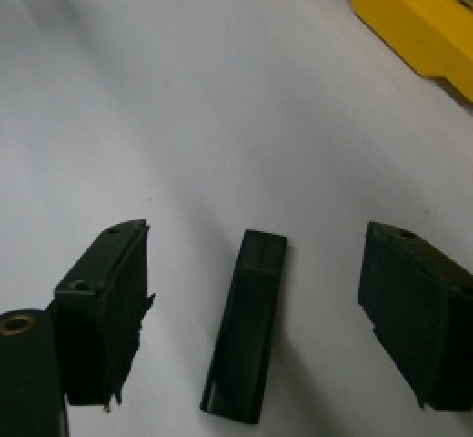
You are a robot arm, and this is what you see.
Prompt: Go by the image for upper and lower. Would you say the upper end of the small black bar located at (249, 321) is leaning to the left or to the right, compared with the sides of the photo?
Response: Right.

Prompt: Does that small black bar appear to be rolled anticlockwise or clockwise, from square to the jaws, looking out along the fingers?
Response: Clockwise.

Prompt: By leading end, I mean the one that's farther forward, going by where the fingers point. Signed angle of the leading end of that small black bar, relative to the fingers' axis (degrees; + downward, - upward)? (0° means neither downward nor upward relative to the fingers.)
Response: -49

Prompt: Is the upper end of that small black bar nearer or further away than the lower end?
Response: Further away.

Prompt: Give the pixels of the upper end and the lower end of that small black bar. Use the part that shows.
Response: (265, 233) and (231, 419)

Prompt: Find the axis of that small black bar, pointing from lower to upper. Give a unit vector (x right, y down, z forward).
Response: x=0.19, y=-0.90, z=0.40

